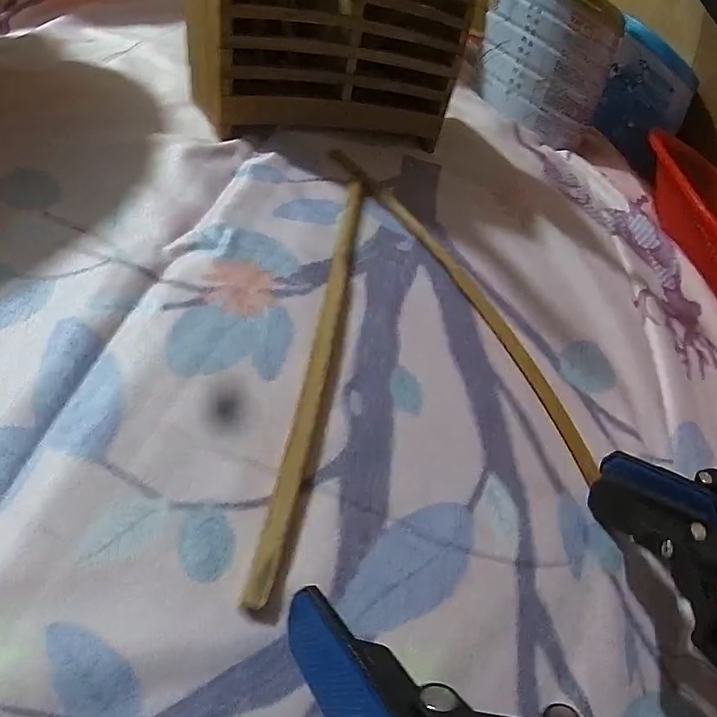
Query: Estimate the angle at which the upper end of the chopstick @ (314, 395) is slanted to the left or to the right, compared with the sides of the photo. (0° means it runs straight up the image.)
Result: To the right by 14 degrees.
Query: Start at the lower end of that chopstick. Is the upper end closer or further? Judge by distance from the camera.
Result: Further.
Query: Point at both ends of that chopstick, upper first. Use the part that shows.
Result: (354, 176) and (248, 610)
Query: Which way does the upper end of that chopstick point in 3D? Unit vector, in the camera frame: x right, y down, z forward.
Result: x=0.14, y=-0.73, z=0.67
